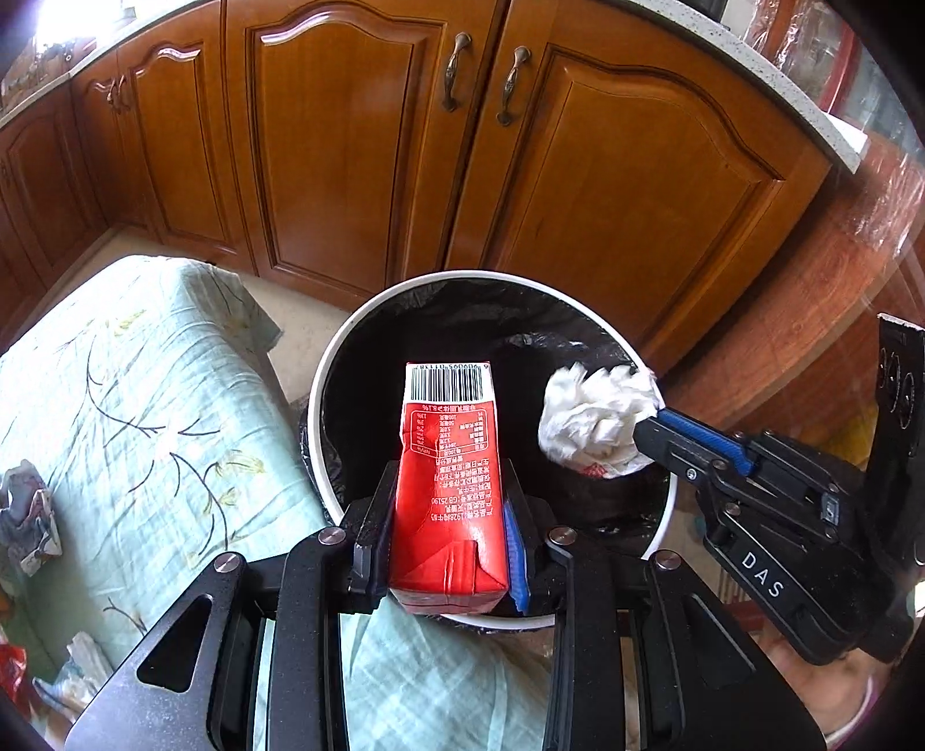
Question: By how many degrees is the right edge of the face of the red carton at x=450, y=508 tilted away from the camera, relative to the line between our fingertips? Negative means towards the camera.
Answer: -3

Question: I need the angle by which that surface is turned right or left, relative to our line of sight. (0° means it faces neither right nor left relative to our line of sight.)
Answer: 1 degree left.

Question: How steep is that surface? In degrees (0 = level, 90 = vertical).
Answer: 18 degrees.

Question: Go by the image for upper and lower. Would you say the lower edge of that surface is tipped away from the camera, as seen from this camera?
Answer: Nope.

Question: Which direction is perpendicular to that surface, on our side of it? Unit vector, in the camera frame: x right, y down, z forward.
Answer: x=0.00, y=-0.71, z=-0.70

